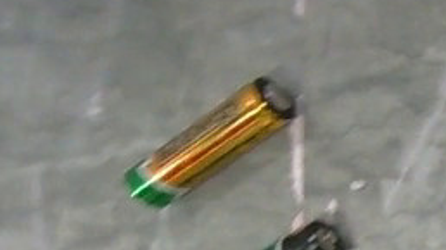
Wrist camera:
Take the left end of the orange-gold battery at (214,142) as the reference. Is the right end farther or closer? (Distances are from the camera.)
closer
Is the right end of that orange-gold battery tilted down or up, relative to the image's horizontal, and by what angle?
up by 35 deg
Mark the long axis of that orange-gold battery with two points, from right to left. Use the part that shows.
(289,89) and (135,198)
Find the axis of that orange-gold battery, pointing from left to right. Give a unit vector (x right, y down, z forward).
x=0.67, y=-0.55, z=-0.50
